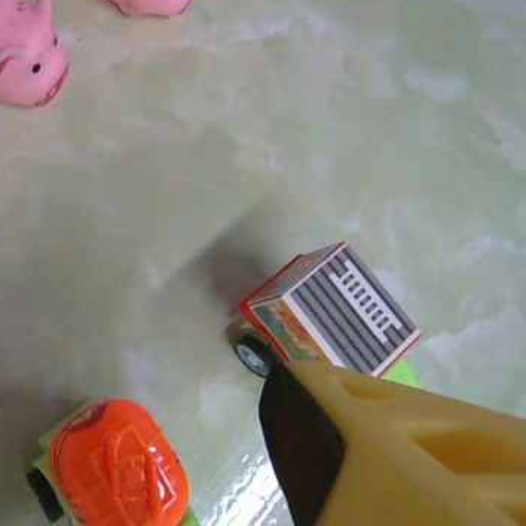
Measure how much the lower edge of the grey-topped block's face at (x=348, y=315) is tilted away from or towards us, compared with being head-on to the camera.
10 degrees towards

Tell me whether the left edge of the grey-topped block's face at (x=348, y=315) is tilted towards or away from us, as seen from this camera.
Towards

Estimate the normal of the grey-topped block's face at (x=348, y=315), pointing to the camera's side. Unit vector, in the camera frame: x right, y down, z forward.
[0.46, -0.21, -0.86]

